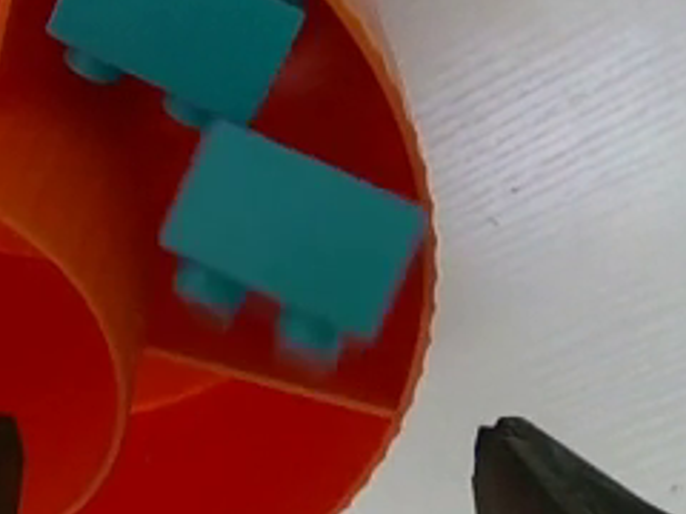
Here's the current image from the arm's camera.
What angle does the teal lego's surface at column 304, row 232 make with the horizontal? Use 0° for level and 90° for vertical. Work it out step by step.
Normal (right, down, forward): x=0.07, y=0.28, z=-0.96
Up: x=0.03, y=0.46, z=-0.89
Result: 11°
